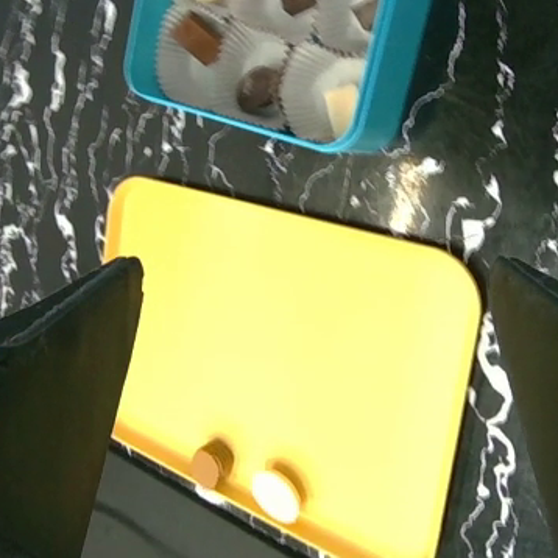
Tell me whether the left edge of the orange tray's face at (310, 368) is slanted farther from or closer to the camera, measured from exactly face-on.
farther
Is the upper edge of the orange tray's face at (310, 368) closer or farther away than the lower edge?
closer
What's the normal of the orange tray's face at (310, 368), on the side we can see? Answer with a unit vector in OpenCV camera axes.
[-0.55, 0.17, -0.82]
